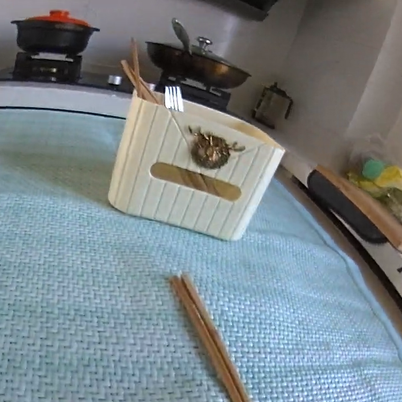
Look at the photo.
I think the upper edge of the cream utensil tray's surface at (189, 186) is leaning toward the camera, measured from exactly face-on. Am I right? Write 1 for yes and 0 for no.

1

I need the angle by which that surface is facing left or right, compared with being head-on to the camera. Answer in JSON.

{"direction": "right", "degrees": 6}

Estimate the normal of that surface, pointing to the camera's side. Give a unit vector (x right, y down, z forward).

[0.12, 0.44, -0.89]

